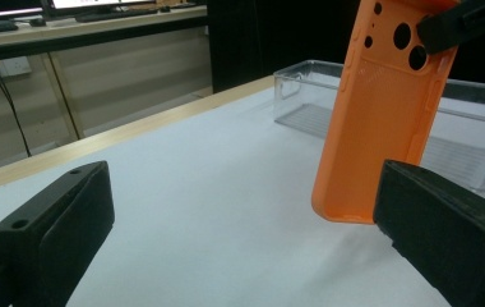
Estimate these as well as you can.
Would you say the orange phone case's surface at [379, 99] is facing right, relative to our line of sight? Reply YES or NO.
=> YES
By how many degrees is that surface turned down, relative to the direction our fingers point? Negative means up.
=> -7
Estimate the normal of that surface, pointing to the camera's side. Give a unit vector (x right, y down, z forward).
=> [0.33, 0.18, -0.93]
